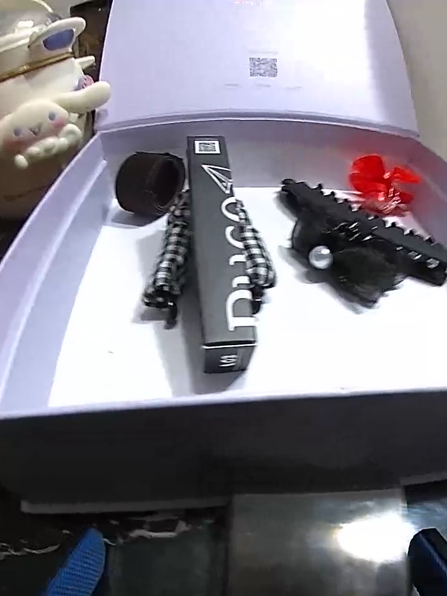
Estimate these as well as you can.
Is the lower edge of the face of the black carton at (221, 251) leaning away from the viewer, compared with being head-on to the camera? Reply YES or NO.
NO
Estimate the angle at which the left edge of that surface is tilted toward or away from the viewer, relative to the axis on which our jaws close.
Toward by 7°
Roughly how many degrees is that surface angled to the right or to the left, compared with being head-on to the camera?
Right by 5°
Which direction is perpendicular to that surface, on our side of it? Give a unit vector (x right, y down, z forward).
[0.07, -0.52, -0.85]
